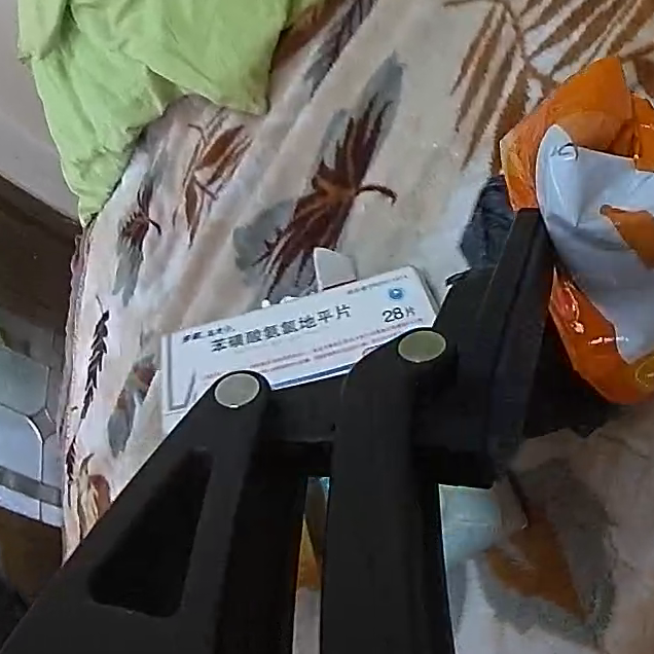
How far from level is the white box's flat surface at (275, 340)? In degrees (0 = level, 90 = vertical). 43 deg
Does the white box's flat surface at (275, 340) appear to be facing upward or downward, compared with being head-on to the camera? up
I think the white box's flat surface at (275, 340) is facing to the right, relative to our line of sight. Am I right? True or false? false
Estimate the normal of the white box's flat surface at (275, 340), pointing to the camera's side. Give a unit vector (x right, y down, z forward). (-0.29, -0.71, -0.64)
